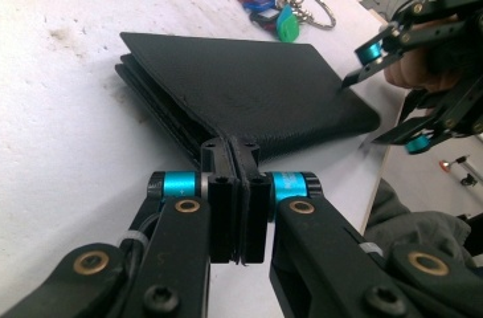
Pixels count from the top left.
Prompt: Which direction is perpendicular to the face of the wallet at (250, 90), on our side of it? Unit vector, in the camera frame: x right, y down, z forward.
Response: (0.48, -0.58, -0.66)

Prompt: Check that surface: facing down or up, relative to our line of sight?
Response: Up

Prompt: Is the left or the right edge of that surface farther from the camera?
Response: The right edge

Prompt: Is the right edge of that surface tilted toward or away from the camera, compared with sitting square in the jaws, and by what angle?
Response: Away from the camera by 23 degrees

